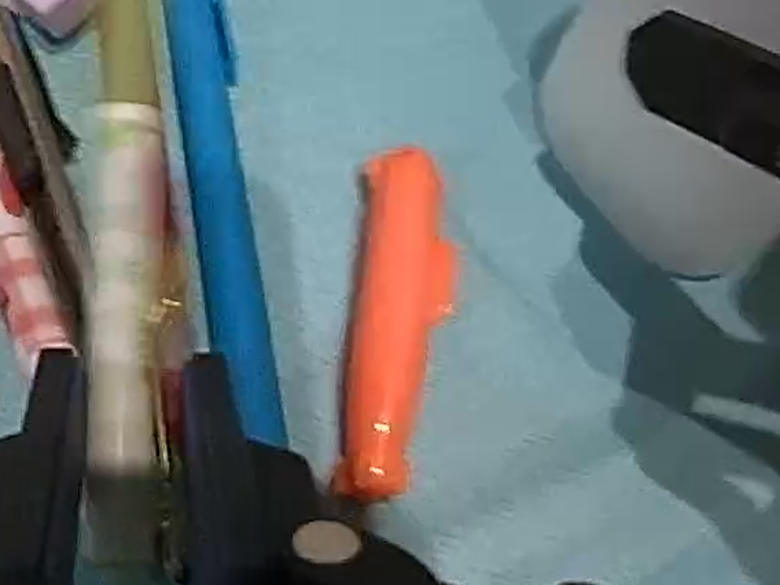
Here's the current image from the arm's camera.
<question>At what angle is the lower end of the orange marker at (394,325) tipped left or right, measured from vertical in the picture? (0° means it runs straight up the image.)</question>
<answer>8 degrees left.</answer>
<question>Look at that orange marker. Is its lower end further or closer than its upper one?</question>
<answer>Closer.</answer>
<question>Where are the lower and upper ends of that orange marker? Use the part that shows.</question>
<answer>(364,500) and (415,147)</answer>
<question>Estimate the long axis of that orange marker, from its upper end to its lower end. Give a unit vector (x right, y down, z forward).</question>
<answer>(-0.12, 0.90, -0.42)</answer>
